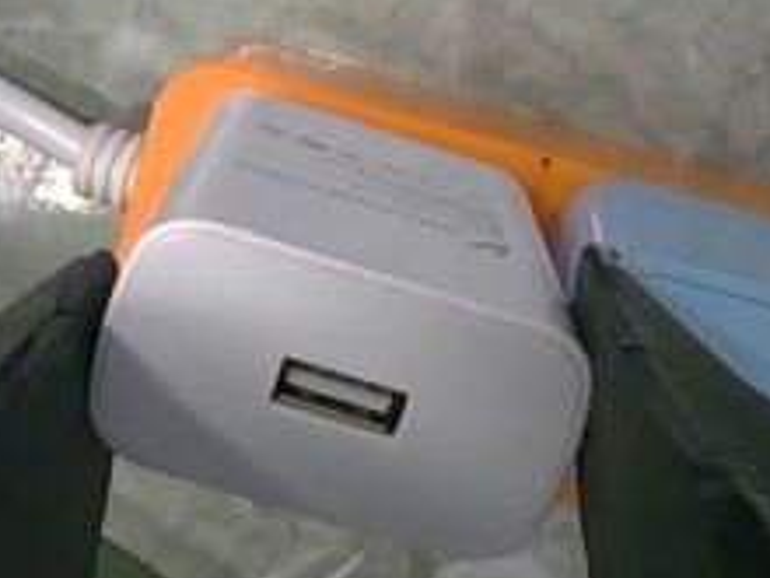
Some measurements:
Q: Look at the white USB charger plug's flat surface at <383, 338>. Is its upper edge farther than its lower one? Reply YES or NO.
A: NO
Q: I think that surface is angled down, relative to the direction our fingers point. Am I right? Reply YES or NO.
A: NO
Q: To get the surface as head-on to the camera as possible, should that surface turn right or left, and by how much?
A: Turn it 2° left
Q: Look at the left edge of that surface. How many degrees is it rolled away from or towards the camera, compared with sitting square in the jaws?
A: 2° towards the camera
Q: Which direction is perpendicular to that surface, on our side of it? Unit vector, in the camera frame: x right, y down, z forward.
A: x=0.03, y=0.31, z=-0.95
